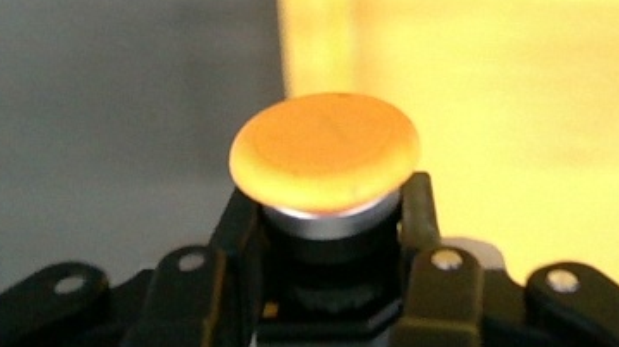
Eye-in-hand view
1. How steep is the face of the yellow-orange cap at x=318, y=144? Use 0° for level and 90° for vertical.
90 deg
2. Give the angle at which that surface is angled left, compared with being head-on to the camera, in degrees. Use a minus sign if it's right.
2
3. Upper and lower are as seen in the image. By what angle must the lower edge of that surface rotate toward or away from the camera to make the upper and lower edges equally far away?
Turn it 56 deg away from the camera
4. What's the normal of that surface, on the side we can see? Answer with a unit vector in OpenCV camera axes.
(-0.03, -0.80, -0.60)
